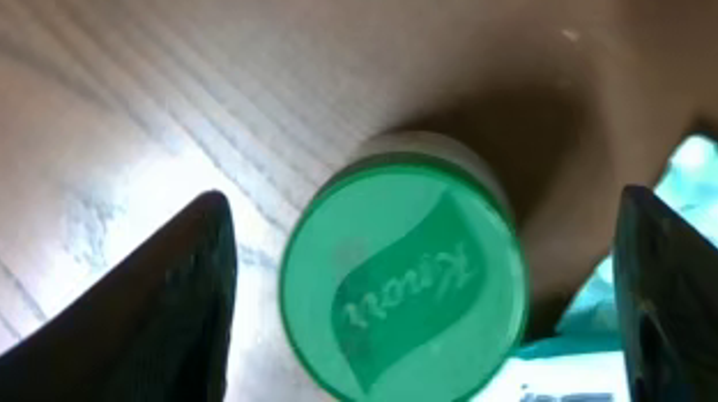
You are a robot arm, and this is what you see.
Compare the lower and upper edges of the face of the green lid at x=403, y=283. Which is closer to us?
The upper edge.

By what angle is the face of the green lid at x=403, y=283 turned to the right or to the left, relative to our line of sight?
To the left by 6°.

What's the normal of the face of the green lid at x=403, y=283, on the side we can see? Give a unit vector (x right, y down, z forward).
x=-0.16, y=0.19, z=-0.97

